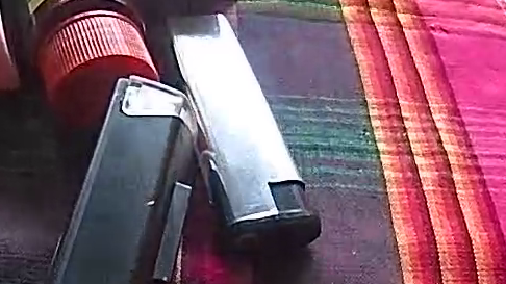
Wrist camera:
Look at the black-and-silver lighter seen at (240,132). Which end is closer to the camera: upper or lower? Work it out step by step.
Ends: upper (198,12); lower (277,254)
Axis, lower to upper (right, down, forward): x=-0.24, y=-0.72, z=0.65
Result: lower

